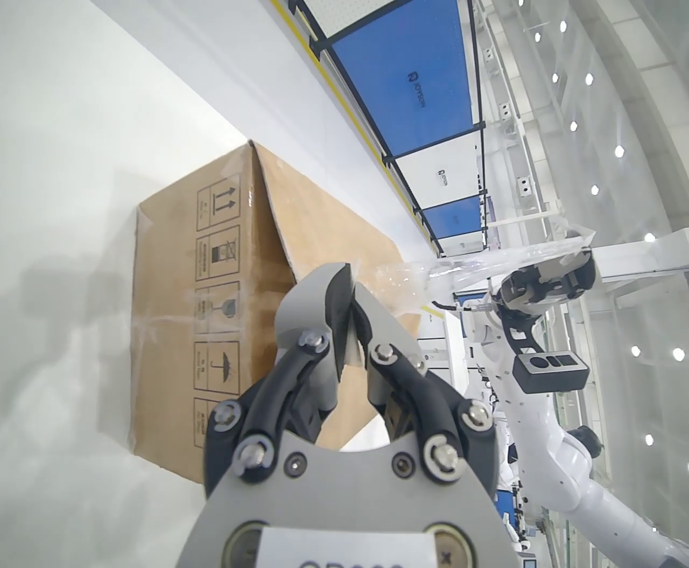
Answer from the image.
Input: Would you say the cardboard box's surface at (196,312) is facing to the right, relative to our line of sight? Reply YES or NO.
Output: NO
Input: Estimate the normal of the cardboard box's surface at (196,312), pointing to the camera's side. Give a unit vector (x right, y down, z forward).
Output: [-0.49, -0.09, -0.87]
